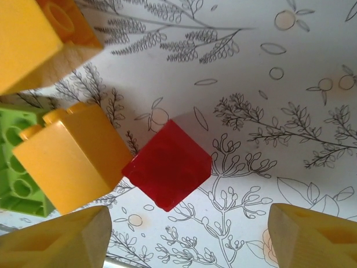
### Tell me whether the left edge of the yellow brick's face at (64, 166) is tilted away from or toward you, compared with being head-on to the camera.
Away

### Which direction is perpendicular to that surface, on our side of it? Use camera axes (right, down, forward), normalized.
(-0.13, 0.30, -0.94)

